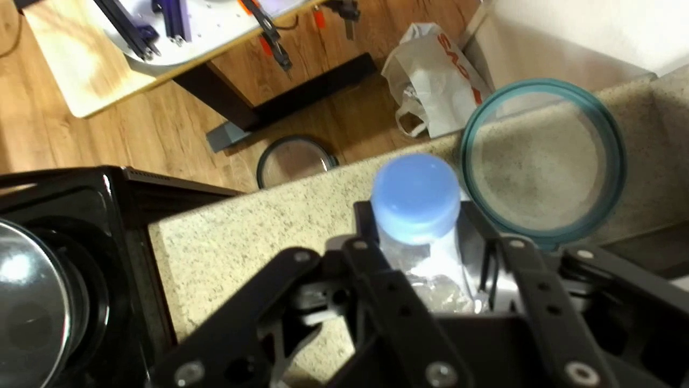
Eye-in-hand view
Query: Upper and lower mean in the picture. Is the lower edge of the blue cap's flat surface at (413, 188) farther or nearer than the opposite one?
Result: nearer
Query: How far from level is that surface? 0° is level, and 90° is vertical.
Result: 26°
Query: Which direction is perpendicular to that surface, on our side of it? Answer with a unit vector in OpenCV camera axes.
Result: [-0.11, -0.52, -0.85]
